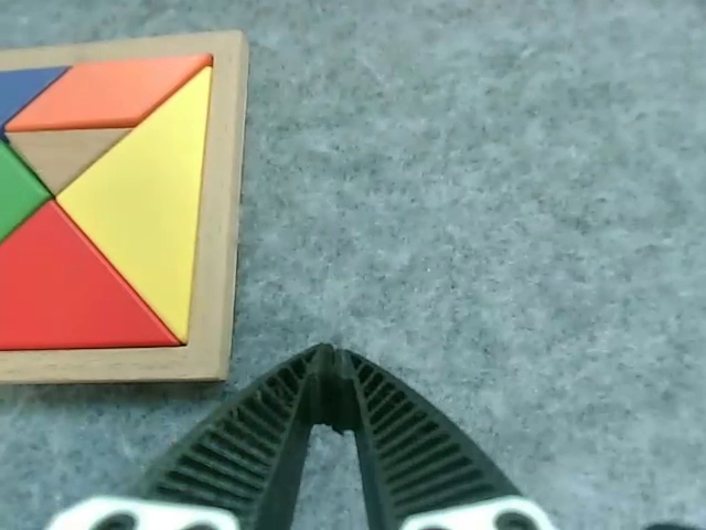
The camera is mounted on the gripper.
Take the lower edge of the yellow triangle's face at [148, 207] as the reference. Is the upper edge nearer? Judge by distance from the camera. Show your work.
Normal (right, down, forward): (-0.10, -0.28, -0.96)
Result: no
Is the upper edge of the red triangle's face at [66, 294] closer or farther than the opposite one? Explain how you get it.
Normal (right, down, forward): (-0.12, -0.24, -0.96)
Result: farther
